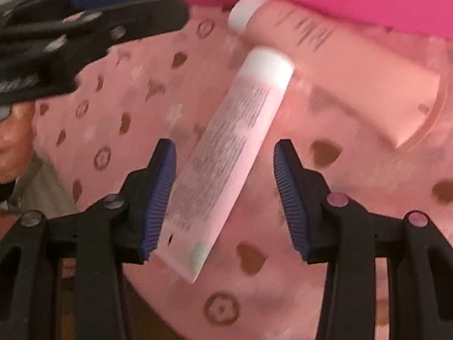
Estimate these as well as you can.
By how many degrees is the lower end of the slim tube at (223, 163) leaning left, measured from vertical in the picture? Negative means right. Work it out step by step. Ends: lower (167, 272); upper (275, 50)
Result: 26
